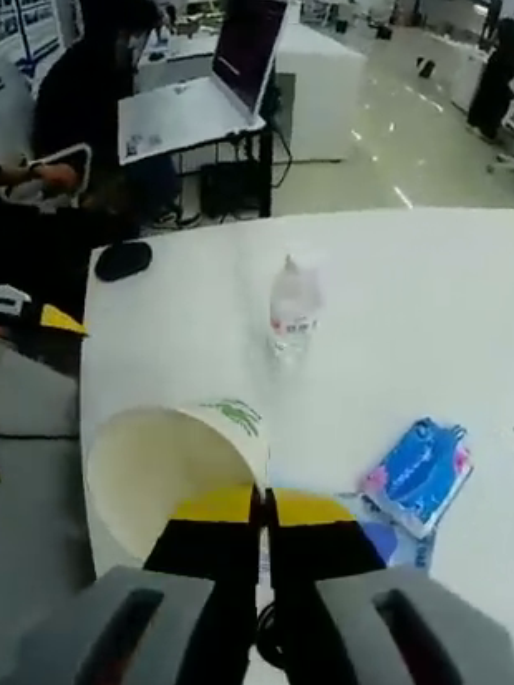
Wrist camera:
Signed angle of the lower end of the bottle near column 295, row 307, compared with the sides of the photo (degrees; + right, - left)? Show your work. Ends: lower column 287, row 358; upper column 302, row 257
Result: -8
